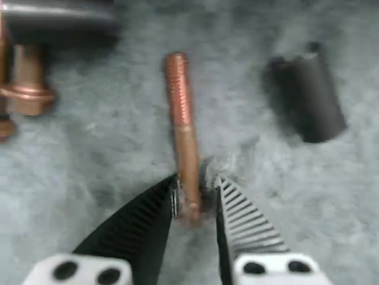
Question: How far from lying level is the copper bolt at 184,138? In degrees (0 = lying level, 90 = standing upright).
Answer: 5 degrees

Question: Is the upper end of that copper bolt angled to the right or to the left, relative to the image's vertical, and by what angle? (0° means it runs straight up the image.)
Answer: to the left by 6 degrees

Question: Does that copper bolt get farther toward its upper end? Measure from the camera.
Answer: no

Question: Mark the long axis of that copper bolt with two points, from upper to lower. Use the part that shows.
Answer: 175,53 and 193,222

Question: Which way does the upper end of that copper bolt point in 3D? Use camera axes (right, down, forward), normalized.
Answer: [-0.10, -0.95, -0.30]

